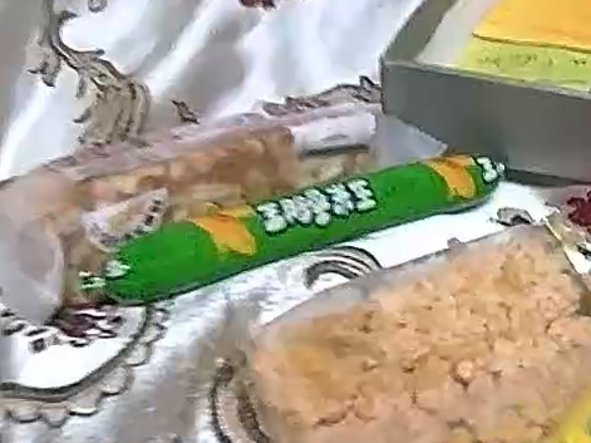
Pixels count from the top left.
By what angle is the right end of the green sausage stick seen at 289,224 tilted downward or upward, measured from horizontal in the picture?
Upward by 16°.
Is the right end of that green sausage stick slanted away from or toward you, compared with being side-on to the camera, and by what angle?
Away from me by 26°.
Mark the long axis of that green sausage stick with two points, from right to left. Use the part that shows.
504,171 and 81,290
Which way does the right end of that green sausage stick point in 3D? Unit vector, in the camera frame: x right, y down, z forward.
x=0.88, y=-0.21, z=0.43
